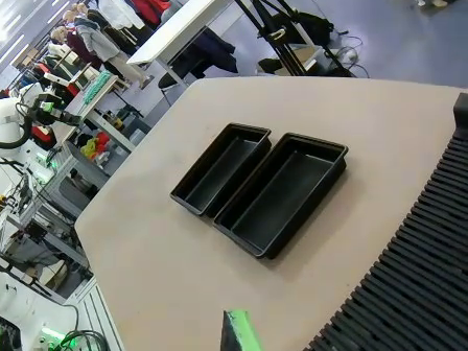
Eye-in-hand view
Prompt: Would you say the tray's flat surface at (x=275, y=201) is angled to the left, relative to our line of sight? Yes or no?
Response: Yes

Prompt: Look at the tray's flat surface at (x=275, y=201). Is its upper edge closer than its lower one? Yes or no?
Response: No

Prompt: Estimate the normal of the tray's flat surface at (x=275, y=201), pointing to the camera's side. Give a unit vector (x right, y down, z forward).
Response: (-0.58, -0.63, -0.52)

